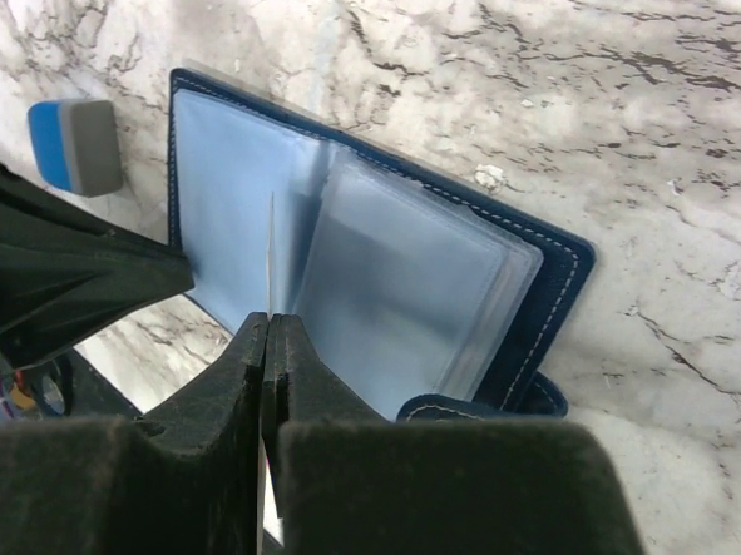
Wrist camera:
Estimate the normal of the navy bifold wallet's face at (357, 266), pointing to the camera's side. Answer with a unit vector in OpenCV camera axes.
[-0.56, 0.30, -0.77]
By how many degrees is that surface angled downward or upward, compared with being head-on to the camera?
Down by 21 degrees
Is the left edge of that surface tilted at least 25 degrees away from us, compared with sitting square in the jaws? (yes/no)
Yes
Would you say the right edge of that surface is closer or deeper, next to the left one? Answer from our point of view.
Closer
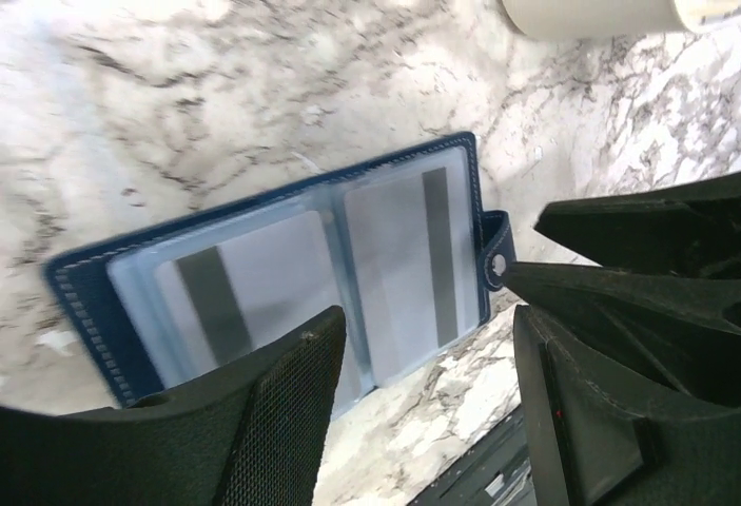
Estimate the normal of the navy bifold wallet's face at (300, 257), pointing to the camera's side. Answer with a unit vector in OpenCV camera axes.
[0.53, 0.28, -0.80]
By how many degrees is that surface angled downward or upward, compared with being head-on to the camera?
Down by 18 degrees
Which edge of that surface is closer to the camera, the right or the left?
Left
